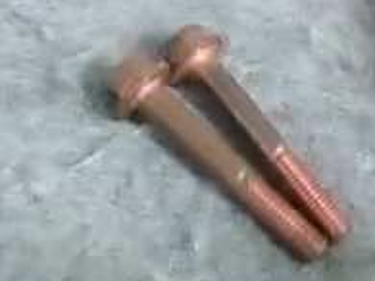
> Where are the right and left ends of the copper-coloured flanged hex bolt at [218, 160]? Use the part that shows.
[319, 255] and [117, 65]
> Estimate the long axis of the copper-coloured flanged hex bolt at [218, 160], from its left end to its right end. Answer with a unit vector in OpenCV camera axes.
[0.72, 0.67, -0.19]
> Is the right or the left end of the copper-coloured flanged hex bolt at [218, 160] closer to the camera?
right
